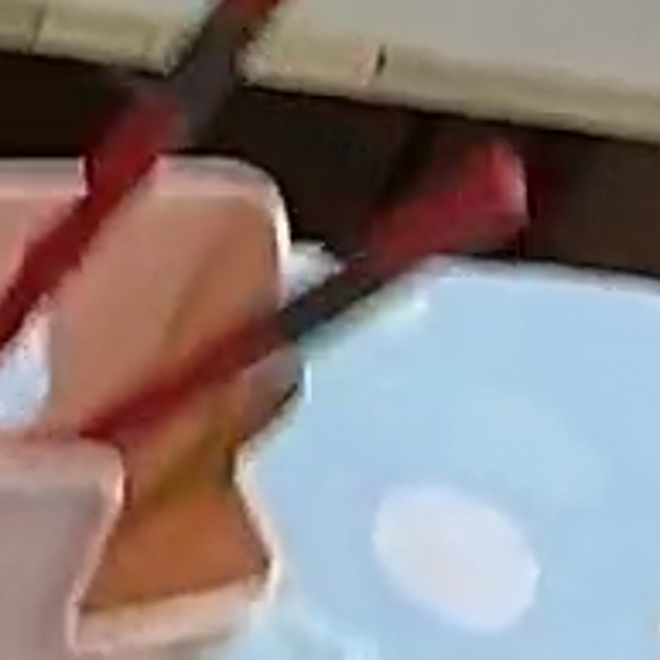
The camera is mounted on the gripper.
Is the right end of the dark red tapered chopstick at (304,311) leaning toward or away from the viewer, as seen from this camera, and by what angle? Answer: 25° toward
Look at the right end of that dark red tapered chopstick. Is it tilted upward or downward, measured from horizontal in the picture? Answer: up
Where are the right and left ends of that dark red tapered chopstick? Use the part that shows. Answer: (523,165) and (79,450)
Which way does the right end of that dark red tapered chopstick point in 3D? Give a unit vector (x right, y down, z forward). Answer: (0.79, -0.46, -0.41)
